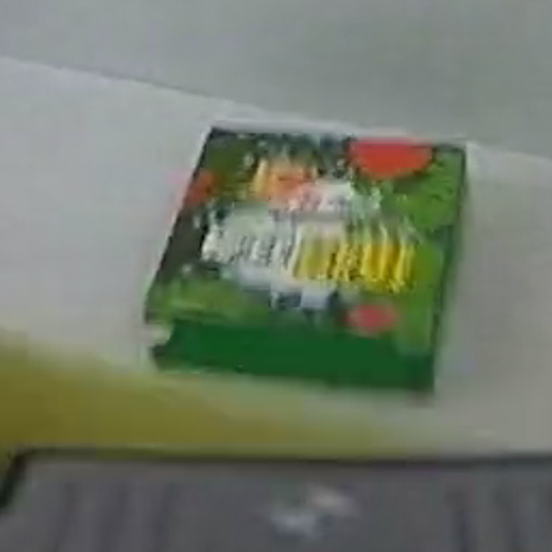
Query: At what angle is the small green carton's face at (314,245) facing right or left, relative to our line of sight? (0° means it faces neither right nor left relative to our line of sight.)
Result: 5° left
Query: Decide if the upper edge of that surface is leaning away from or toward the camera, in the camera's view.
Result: away
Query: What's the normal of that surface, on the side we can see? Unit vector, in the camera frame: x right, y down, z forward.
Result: [-0.08, -0.65, -0.76]
